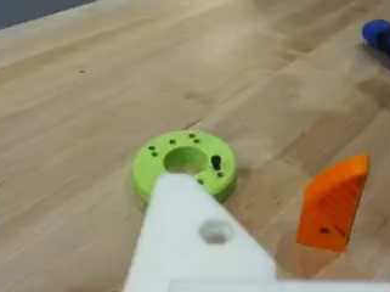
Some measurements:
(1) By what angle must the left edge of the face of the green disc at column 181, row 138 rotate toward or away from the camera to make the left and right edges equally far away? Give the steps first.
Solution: Normal (right, down, forward): [-0.03, -0.75, -0.66]
Result: turn it toward the camera by 4 deg
